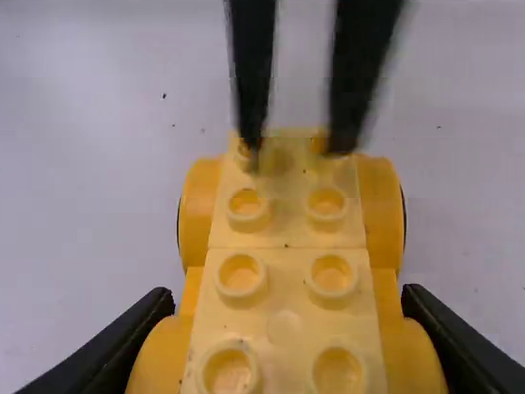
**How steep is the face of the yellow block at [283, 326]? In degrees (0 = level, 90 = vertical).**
0°

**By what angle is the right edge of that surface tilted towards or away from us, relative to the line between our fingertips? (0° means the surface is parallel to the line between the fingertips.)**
1° towards

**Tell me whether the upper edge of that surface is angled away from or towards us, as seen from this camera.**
Away

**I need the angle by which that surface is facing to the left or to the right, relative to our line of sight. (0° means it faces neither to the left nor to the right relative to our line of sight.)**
2° left

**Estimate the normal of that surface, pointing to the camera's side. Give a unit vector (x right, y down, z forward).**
[-0.08, -0.62, -0.78]

